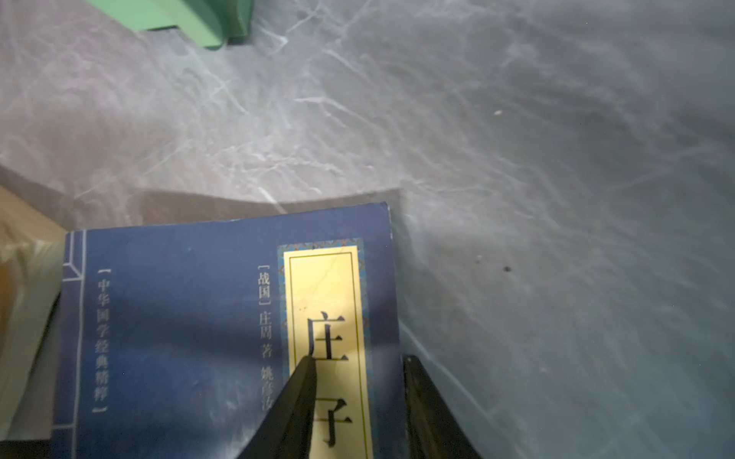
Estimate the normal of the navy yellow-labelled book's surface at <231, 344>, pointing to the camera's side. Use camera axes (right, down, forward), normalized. [-0.11, -0.08, -0.99]
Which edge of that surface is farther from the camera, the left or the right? left
